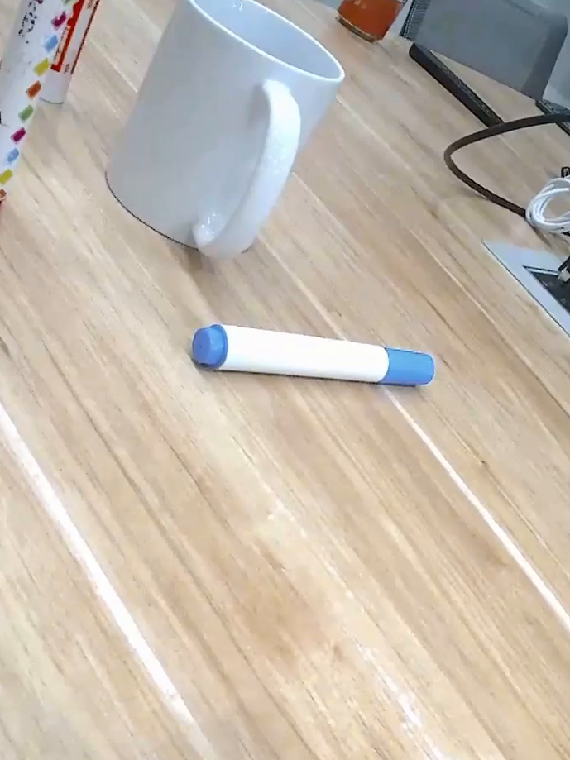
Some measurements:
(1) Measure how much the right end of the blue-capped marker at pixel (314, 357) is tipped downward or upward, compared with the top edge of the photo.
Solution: downward by 7°
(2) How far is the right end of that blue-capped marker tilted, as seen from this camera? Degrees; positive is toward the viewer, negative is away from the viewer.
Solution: -41
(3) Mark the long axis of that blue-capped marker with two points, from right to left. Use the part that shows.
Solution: (434, 371) and (191, 343)
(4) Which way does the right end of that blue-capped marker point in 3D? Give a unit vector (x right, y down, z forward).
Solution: [0.78, 0.06, 0.62]
